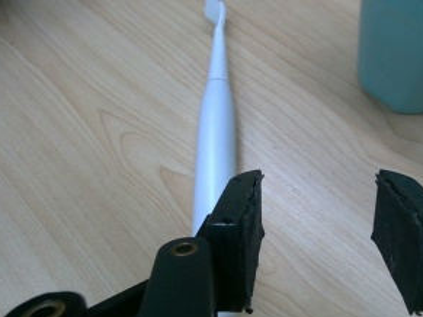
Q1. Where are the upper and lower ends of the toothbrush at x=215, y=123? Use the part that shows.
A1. x=222, y=0 and x=209, y=235

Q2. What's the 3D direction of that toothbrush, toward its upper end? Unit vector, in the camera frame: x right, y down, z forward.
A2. [0.06, -0.89, 0.45]

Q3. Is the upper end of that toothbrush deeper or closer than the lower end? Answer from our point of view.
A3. Deeper

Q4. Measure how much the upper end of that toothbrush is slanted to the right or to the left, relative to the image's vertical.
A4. Right by 3°

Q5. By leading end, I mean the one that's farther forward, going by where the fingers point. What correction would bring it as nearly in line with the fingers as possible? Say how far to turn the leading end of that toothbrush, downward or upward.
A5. Turn it down by 48°

